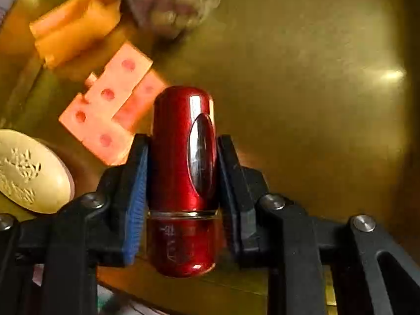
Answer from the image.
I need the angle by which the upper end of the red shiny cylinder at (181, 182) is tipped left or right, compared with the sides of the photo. Right by 1 degree.
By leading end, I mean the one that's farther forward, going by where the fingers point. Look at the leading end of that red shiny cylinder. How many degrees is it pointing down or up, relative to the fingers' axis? Up by 50 degrees.
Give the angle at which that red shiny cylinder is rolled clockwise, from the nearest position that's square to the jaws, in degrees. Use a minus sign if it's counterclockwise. 1
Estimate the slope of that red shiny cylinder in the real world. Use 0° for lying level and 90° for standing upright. 1 degree.
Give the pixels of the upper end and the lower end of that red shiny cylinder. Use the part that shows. (182, 86) and (180, 277)
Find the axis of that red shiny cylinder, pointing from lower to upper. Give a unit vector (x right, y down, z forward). x=-0.02, y=-0.99, z=0.13
